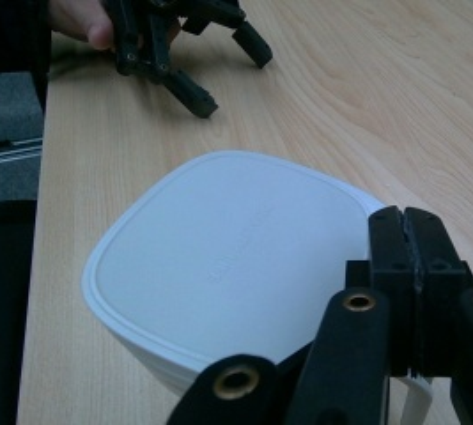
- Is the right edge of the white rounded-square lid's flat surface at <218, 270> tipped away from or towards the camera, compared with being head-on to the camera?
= Towards
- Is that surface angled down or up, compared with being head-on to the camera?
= Up
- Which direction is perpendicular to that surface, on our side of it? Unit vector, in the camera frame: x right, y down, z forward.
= (-0.24, -0.53, -0.82)
